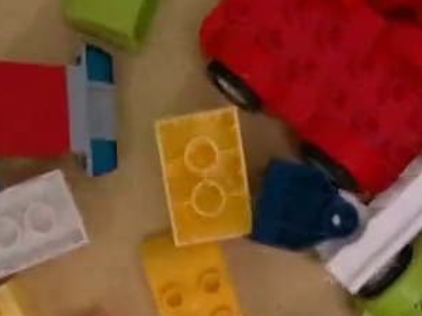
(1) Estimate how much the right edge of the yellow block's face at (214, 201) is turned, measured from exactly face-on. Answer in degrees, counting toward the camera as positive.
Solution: 6
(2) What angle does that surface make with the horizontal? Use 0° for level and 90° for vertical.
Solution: 9°.
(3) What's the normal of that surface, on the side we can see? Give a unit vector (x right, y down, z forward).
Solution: x=-0.12, y=-0.06, z=-0.99
